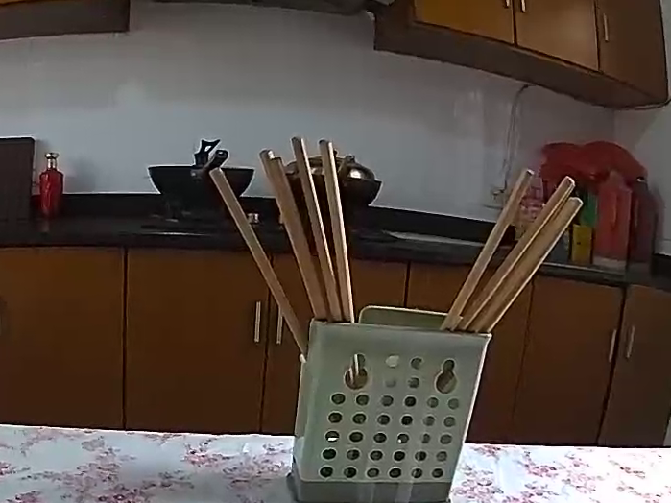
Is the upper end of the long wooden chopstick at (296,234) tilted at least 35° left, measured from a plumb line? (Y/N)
N
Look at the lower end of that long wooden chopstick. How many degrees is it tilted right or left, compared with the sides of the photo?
18° right.
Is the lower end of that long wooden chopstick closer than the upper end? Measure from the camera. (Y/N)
N
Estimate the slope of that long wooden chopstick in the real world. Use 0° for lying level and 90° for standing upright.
59°.
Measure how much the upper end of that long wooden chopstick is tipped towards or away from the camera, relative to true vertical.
24° towards.
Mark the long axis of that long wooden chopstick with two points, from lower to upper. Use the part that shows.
(324,319) and (267,149)
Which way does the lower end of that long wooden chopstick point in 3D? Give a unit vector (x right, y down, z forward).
(0.24, 0.86, 0.45)
